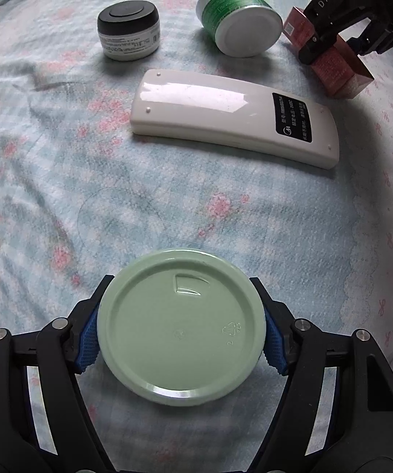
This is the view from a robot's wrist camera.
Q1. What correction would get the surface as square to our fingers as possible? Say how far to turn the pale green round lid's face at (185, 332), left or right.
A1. 0°

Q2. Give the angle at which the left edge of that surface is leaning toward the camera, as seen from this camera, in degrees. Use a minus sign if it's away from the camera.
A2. 1

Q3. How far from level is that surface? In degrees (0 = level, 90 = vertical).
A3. 9°

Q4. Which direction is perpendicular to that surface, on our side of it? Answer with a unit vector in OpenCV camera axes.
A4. [0.07, -0.28, -0.96]

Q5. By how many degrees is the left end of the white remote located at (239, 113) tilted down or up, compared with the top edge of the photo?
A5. 12° up

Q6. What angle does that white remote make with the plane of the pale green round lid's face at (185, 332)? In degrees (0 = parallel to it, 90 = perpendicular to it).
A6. 2°

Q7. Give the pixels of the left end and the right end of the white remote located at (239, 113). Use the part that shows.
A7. (132, 100) and (342, 144)

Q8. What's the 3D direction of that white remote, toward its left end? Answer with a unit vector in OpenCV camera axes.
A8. [-0.99, -0.14, -0.07]

